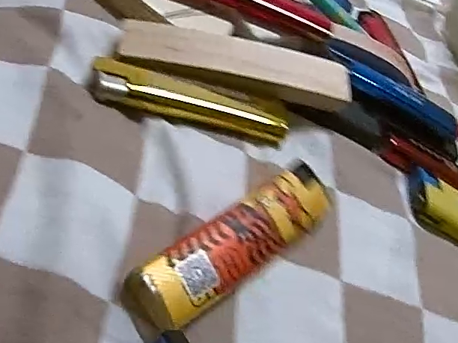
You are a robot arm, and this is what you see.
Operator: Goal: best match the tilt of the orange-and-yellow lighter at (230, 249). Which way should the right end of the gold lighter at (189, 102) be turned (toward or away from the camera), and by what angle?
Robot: Turn it 28 degrees away from the camera
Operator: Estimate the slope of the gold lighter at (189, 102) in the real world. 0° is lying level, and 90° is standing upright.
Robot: 3 degrees
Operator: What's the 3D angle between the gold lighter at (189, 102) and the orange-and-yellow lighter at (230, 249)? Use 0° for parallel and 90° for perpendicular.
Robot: 46 degrees
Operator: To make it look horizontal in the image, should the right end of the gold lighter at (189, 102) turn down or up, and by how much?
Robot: Turn it 16 degrees up
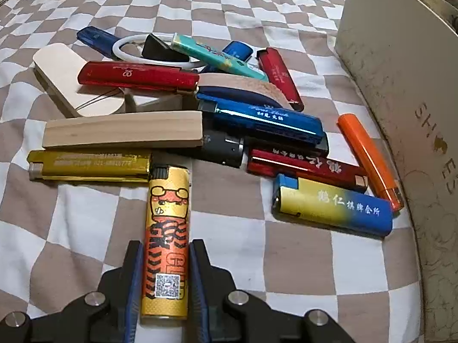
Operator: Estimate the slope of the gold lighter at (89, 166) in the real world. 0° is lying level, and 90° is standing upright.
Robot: 1 degree
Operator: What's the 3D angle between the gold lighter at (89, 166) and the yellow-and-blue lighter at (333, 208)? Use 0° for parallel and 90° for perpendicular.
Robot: 16 degrees
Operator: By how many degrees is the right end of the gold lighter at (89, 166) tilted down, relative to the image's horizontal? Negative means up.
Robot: 1
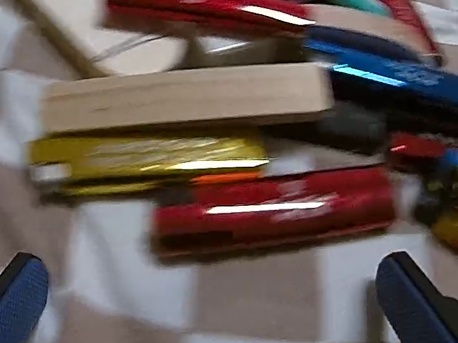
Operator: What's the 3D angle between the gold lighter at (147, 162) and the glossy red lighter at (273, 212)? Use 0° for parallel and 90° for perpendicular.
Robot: 4 degrees
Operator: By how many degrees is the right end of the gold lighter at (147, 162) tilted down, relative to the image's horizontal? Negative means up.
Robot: -4
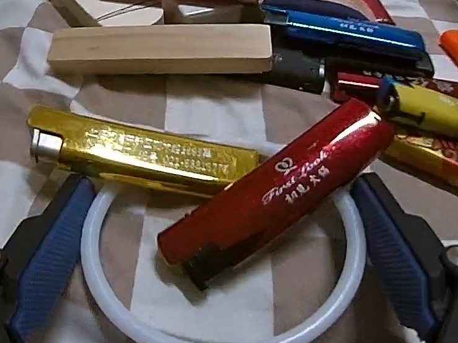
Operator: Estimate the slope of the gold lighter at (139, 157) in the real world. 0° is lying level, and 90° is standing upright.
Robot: 12 degrees
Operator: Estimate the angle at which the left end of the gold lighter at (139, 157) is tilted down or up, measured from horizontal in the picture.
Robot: 12 degrees up
